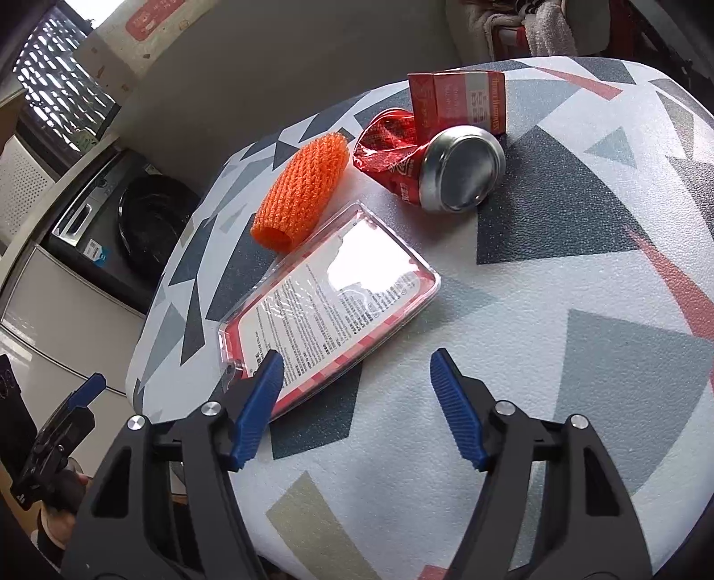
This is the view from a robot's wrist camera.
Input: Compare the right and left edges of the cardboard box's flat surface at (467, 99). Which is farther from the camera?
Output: right
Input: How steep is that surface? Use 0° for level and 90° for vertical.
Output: 89°
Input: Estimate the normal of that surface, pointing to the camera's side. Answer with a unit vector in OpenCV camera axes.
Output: [0.49, 0.55, -0.68]
